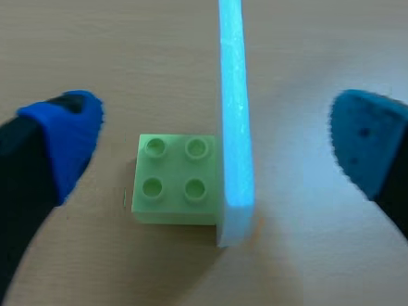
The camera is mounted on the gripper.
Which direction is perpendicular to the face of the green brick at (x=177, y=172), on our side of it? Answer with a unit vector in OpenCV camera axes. x=0.03, y=-0.34, z=-0.94
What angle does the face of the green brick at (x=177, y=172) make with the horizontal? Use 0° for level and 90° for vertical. 1 deg
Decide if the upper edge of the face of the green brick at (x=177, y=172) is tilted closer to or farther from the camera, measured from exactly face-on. farther from the camera
